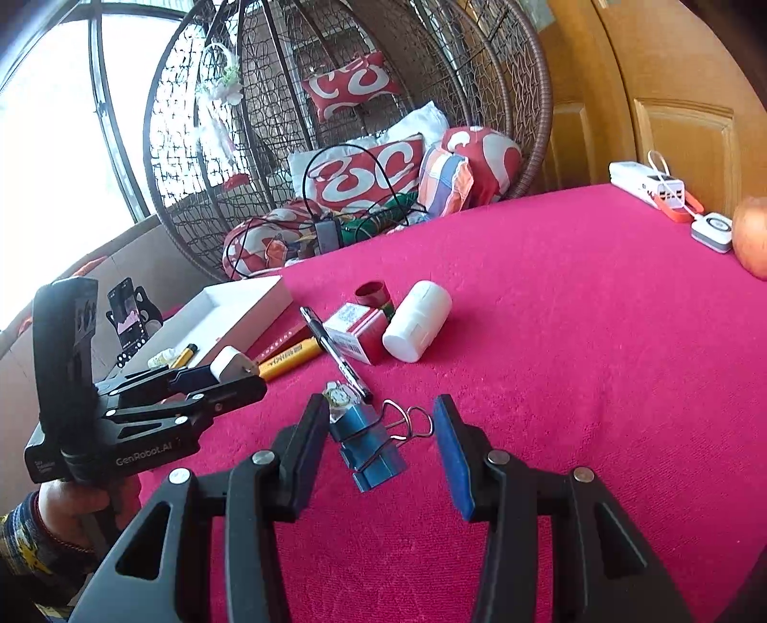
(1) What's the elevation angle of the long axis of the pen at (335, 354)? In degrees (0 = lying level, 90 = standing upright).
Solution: 11 degrees
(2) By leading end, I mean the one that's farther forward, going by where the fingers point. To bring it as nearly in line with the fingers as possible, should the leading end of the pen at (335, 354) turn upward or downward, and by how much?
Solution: turn it 21 degrees down
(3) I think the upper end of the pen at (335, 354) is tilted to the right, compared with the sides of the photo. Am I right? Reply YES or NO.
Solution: NO
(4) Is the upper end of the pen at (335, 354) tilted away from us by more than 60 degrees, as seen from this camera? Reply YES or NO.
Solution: NO
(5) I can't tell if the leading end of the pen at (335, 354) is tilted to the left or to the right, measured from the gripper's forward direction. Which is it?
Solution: left
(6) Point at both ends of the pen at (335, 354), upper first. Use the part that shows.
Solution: (301, 306) and (370, 402)
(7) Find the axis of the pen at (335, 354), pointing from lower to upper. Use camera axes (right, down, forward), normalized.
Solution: (-0.53, -0.47, 0.71)
